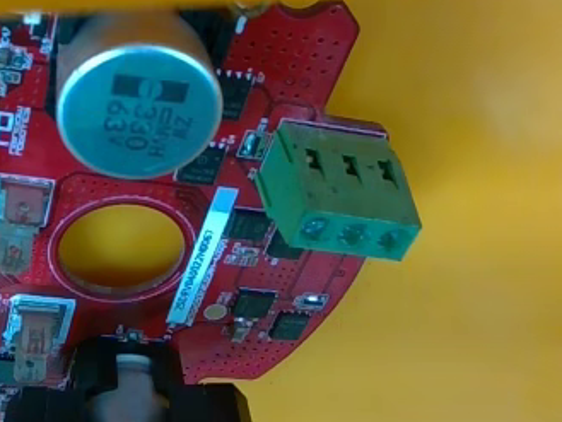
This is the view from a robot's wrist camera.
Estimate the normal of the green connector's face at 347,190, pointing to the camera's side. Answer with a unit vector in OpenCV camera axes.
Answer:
[0.35, -0.55, -0.75]
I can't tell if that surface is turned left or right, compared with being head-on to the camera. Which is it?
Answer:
right
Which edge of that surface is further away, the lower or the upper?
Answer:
the upper edge
